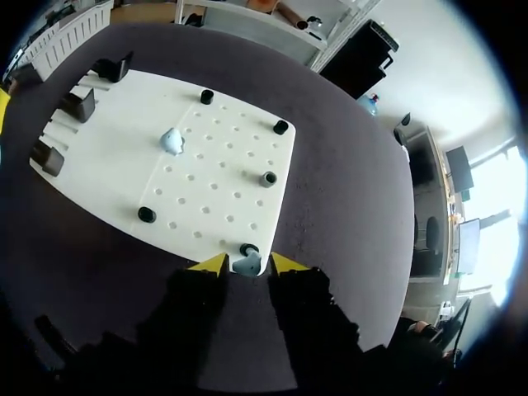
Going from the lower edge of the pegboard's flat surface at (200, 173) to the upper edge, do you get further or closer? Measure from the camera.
Further.

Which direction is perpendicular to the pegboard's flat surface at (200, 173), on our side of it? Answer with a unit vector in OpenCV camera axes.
x=0.39, y=-0.21, z=-0.90

